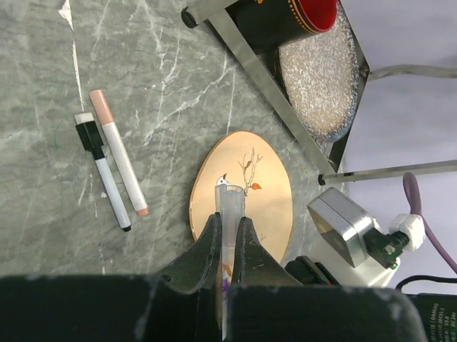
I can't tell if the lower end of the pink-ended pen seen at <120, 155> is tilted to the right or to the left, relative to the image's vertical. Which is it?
Right.
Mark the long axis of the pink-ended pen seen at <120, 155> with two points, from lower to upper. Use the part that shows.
<144, 215> and <94, 90>
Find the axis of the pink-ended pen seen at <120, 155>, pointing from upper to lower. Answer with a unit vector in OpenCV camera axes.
[0.29, 0.94, 0.17]
